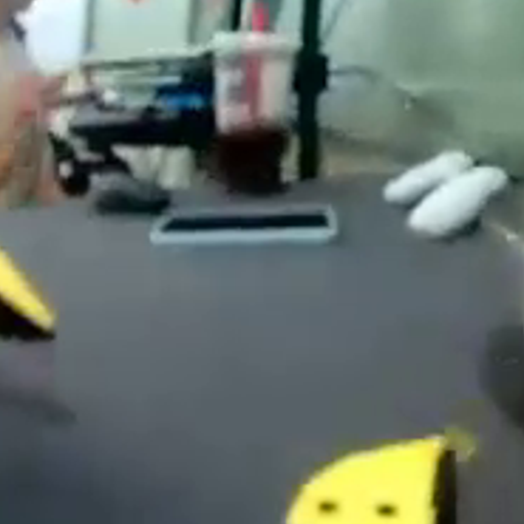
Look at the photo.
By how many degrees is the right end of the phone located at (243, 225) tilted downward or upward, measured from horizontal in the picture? 2° up
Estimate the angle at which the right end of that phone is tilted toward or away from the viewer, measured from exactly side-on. 5° toward
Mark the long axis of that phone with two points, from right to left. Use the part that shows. (336, 221) and (151, 228)
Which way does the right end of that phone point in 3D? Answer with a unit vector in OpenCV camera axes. [1.00, -0.06, -0.05]
